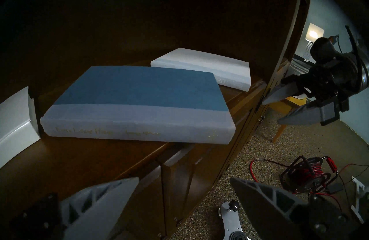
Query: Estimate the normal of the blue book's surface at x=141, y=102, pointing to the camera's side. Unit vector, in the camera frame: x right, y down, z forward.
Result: (0.09, -0.76, -0.64)
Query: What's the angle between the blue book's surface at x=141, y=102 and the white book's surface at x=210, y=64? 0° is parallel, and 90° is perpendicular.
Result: 1 deg
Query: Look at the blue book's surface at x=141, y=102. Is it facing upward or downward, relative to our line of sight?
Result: Up
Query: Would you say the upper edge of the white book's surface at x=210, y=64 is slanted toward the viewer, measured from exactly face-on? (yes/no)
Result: No
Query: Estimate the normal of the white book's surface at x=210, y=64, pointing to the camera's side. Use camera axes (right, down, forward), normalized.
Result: (0.09, -0.78, -0.62)
